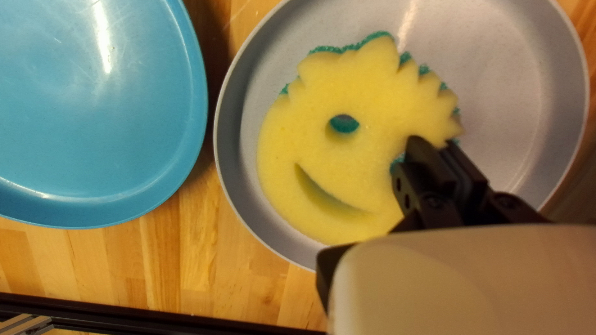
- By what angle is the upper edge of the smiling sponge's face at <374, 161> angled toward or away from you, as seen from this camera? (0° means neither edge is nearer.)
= 25° toward me
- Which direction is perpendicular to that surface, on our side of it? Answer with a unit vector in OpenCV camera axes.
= x=-0.06, y=0.43, z=-0.90
